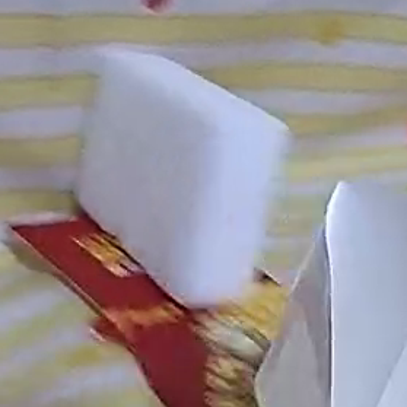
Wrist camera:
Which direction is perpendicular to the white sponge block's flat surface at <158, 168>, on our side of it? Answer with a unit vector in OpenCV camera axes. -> [-0.81, -0.04, -0.58]
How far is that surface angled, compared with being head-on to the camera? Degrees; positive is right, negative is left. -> -57
